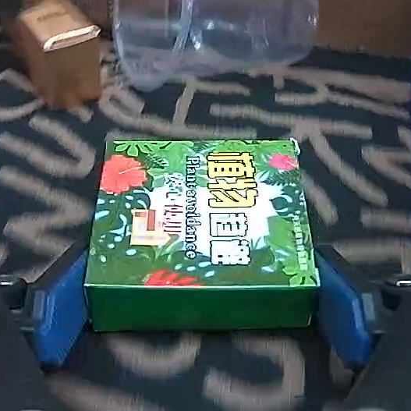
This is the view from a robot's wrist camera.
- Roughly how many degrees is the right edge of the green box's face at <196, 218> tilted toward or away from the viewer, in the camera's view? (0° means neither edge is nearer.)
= 2° toward.
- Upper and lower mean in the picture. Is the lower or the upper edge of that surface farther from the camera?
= Upper.
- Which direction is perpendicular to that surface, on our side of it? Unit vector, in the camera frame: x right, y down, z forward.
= x=-0.02, y=-0.65, z=-0.76
